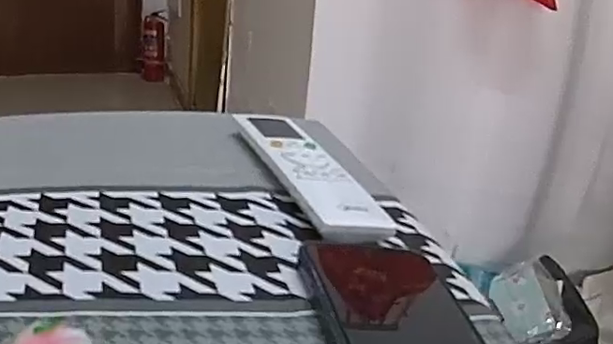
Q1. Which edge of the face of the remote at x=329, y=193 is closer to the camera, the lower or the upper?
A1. lower

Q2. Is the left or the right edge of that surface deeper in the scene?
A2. right

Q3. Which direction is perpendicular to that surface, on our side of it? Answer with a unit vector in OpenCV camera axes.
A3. [0.17, -0.91, -0.38]

